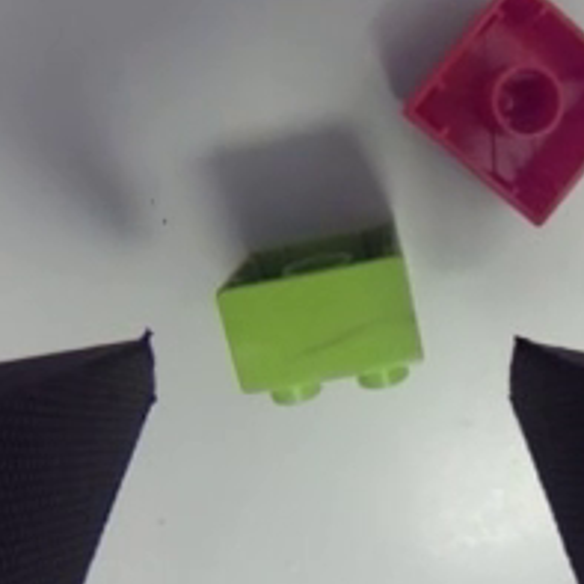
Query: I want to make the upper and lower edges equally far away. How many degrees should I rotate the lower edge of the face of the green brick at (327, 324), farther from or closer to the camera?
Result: Turn it 19° closer to the camera.
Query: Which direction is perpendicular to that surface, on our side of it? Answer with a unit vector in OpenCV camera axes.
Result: x=-0.10, y=0.29, z=-0.95
